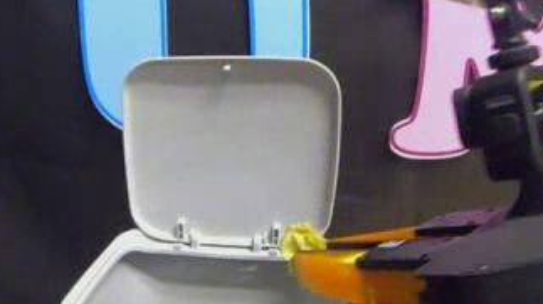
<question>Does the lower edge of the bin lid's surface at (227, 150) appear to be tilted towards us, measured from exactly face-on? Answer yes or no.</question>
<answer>no</answer>
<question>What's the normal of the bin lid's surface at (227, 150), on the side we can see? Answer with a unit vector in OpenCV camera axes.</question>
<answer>[0.01, 0.41, -0.91]</answer>
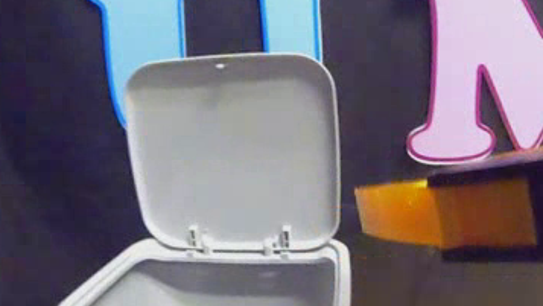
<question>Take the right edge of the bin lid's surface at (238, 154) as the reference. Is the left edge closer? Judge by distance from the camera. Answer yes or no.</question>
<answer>no</answer>
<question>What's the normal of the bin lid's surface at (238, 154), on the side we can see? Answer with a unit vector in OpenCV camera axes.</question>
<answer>[-0.11, 0.33, -0.94]</answer>
